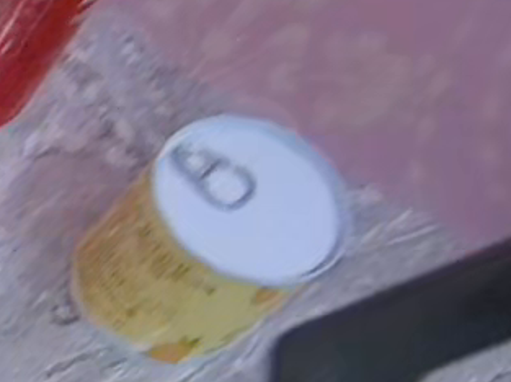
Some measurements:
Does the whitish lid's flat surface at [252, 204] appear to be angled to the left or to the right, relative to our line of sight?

right

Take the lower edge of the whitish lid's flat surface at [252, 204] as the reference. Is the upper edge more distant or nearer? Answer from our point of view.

more distant

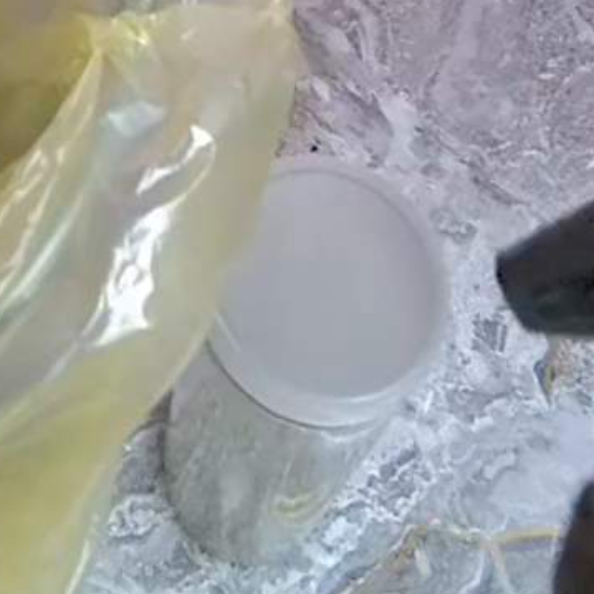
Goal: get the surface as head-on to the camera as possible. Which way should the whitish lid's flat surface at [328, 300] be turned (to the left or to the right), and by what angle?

turn it left by 9 deg

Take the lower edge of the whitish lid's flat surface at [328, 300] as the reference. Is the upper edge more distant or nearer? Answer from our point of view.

more distant

